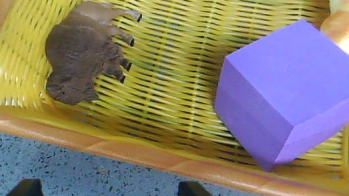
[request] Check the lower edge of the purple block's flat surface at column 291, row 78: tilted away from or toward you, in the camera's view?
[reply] toward me
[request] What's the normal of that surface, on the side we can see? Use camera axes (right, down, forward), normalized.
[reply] x=0.03, y=-0.58, z=-0.82
